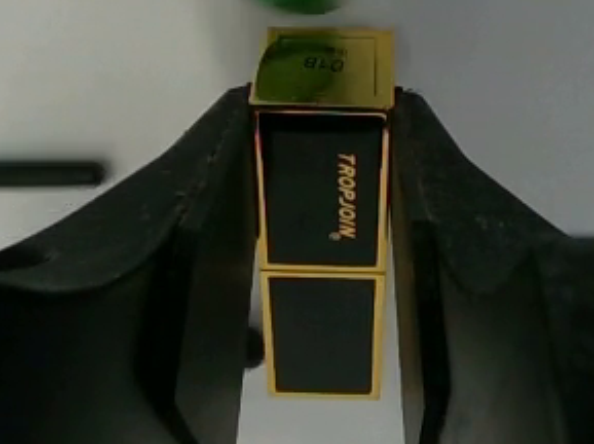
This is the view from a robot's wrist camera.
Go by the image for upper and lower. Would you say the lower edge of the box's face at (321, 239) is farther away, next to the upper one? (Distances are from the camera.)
Yes
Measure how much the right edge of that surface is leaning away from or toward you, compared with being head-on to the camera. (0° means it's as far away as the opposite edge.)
Toward me by 7 deg
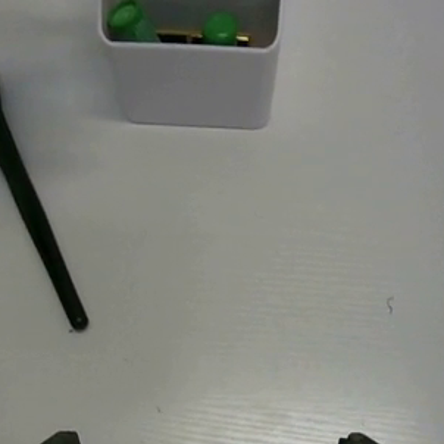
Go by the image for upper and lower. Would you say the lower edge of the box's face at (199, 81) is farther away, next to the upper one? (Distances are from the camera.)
Yes
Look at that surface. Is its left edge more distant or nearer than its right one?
More distant
